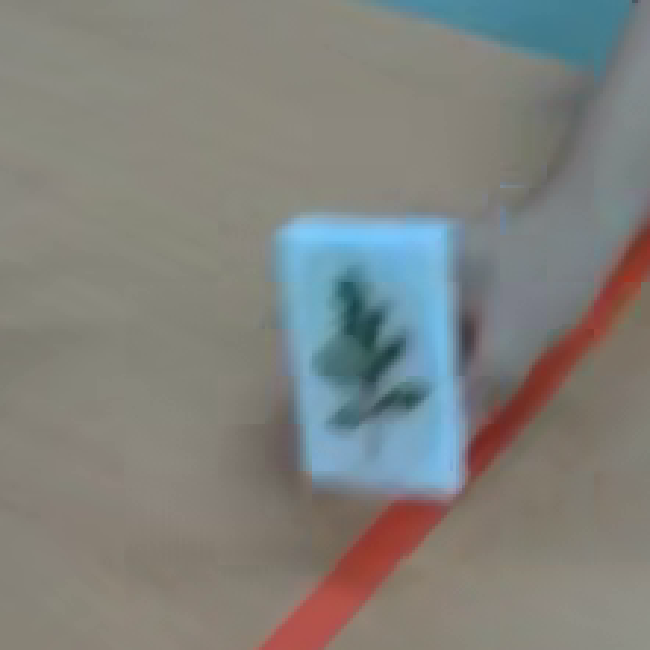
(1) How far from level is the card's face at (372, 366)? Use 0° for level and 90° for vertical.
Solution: 74 deg
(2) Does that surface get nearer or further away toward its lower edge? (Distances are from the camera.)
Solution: further away
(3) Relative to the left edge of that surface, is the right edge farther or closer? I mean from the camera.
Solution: closer
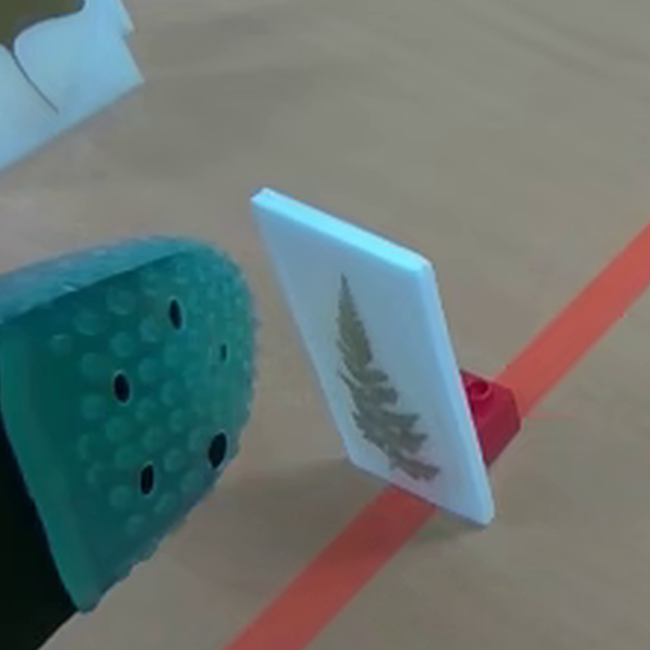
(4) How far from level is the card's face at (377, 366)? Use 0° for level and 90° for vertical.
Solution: 84 deg
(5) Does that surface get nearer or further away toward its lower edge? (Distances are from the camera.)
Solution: further away
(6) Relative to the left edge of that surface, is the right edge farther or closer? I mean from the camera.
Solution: closer
